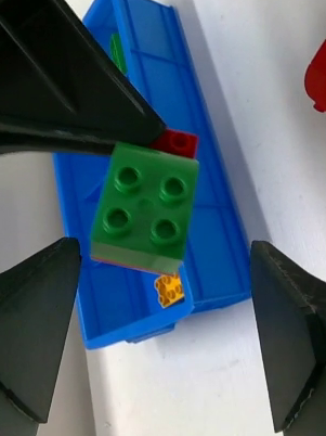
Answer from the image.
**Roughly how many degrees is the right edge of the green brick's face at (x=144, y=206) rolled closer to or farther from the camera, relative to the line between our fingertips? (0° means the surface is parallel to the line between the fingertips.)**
5 degrees farther

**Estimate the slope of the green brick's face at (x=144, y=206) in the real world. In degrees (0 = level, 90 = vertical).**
58 degrees

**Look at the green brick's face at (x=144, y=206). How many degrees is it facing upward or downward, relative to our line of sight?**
17 degrees up

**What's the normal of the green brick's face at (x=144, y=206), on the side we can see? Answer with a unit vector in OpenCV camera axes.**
[0.05, -0.27, -0.96]

